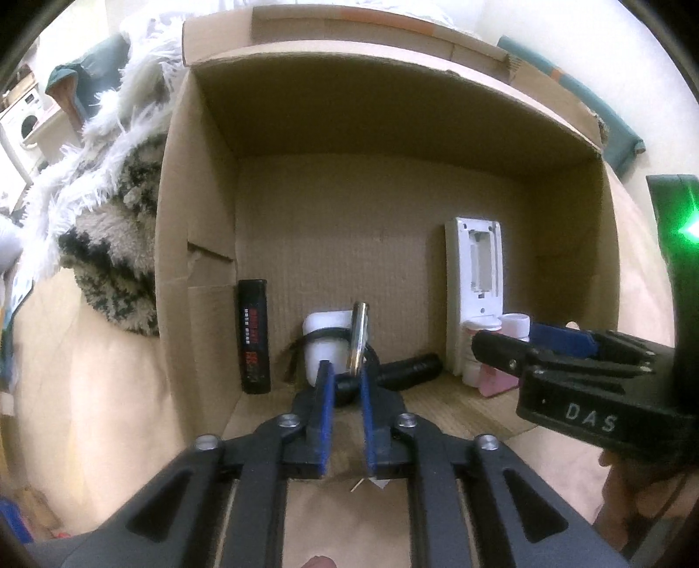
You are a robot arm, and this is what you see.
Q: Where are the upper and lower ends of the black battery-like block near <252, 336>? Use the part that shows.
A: <251, 279> and <256, 394>
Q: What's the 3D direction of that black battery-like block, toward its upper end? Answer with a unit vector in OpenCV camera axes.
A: x=0.00, y=-1.00, z=0.02
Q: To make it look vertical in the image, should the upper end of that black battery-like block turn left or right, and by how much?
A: Turn it 3° right
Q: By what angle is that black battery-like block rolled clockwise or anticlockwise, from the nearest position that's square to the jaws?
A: 0°
